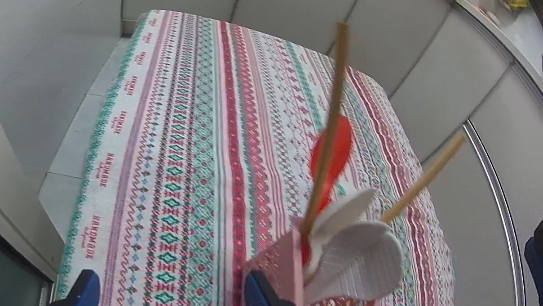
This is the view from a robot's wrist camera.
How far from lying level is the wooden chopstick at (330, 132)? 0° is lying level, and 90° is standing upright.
61 degrees

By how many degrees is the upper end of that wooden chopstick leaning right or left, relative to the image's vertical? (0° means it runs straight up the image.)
11 degrees right

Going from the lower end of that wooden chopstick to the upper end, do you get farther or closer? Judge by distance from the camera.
Closer

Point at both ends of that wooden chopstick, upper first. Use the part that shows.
(344, 23) and (302, 240)

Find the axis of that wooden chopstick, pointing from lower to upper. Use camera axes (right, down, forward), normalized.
[0.15, -0.92, -0.37]

